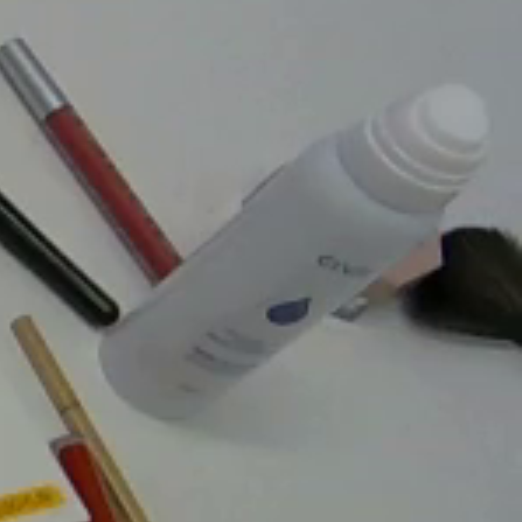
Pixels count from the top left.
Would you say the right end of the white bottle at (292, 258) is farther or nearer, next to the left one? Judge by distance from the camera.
nearer

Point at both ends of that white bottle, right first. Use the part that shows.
(476, 96) and (130, 402)

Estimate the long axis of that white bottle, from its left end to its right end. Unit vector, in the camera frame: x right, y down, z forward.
x=0.56, y=-0.59, z=-0.58

